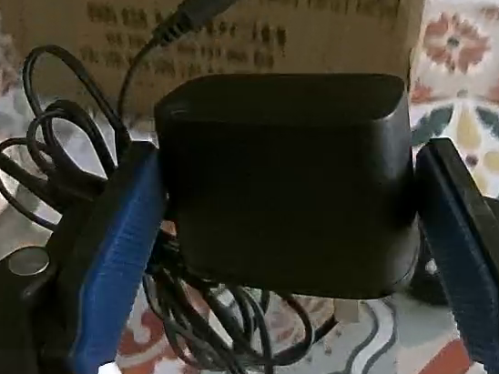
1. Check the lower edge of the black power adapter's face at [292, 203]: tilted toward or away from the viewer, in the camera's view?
Away from the viewer
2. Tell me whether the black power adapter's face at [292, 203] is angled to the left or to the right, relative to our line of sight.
To the left
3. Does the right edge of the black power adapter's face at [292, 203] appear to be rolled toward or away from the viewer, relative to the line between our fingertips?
Toward the viewer
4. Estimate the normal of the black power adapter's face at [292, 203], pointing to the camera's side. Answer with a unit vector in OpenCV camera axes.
(-0.31, 0.47, -0.83)
